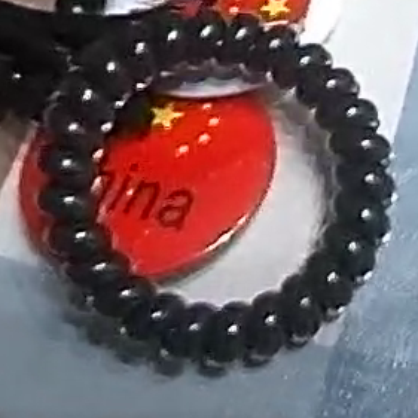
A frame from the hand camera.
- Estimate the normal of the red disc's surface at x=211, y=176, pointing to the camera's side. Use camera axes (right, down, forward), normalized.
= (-0.14, -0.44, -0.89)
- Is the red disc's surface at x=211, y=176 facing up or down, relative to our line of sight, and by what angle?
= 29° up
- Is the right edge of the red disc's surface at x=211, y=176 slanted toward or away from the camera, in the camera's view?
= toward
